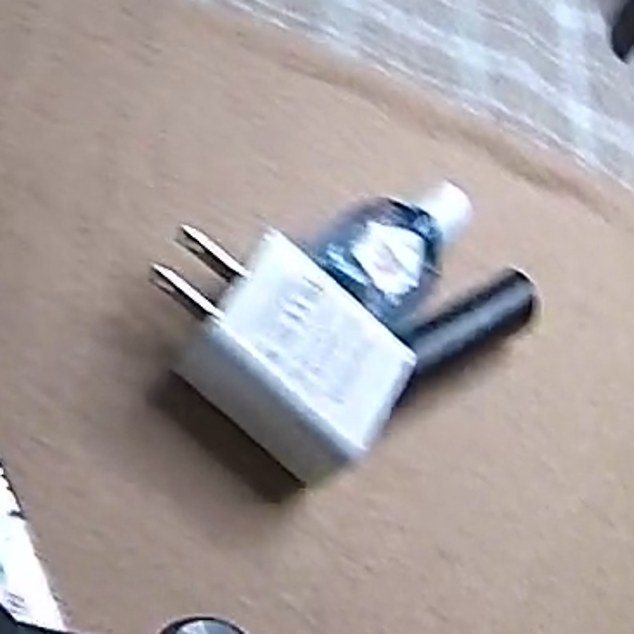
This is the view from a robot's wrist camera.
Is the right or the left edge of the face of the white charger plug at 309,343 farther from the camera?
the right edge

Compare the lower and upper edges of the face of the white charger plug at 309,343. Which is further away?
the upper edge

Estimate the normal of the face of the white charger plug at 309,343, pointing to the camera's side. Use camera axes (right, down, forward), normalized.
[0.45, -0.37, -0.81]

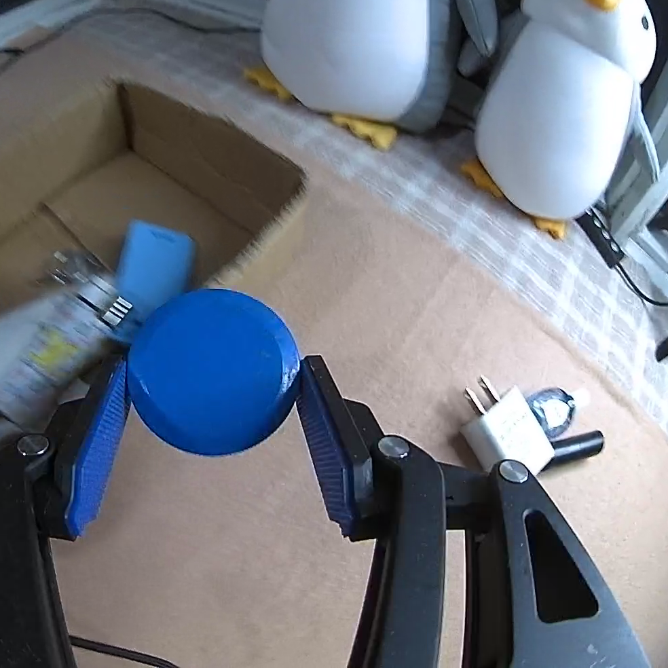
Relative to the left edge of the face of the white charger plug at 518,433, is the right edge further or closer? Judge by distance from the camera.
further

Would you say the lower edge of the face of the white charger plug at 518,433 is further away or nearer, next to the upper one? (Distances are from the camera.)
nearer

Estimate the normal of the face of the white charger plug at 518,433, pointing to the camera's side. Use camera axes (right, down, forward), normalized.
[0.19, -0.41, -0.89]

